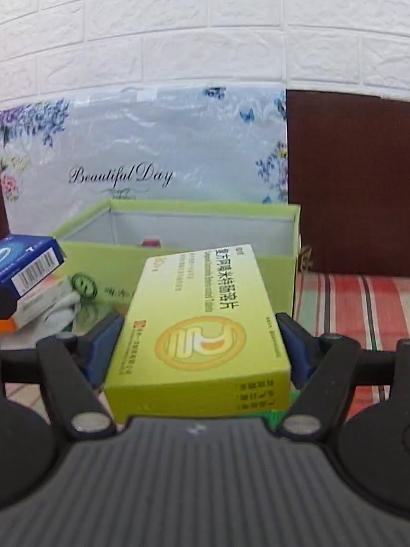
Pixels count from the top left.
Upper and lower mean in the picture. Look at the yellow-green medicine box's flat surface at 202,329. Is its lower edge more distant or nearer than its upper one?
Nearer

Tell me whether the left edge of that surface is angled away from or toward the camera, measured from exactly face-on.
Away

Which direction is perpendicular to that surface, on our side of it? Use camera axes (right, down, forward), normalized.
[-0.15, -0.85, -0.51]

